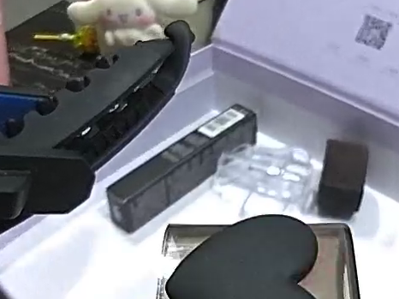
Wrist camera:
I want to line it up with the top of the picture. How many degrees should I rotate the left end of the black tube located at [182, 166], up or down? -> Turn it up by 38 degrees
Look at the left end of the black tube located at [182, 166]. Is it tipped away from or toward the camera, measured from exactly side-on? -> Toward
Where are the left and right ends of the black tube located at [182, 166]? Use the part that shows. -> [112, 221] and [252, 111]
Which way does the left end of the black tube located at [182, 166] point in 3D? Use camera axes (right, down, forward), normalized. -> [-0.67, 0.52, -0.54]
